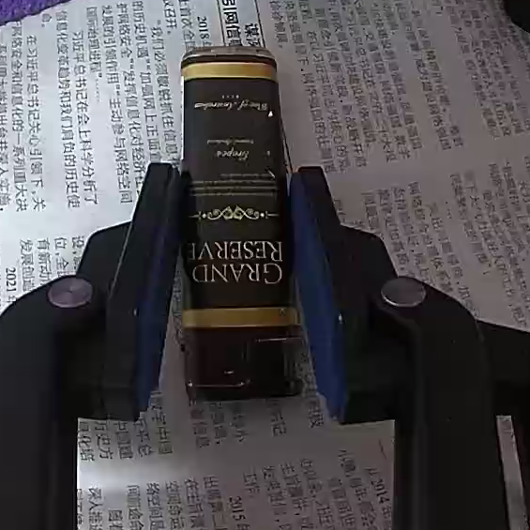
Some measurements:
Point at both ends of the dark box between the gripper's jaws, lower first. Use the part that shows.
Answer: (247, 400) and (229, 46)
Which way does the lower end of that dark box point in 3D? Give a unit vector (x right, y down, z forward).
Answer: (0.06, 0.99, -0.09)
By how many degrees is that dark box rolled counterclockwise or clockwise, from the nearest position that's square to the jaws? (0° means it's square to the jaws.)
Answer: 3° CCW
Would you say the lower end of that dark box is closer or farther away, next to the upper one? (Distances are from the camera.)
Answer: closer
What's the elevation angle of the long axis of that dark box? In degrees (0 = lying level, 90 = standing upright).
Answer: 1°
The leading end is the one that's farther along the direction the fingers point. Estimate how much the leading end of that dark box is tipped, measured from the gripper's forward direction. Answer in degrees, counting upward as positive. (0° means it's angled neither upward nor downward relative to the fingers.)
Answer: 46
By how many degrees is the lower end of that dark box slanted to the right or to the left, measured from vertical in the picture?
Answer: 3° right
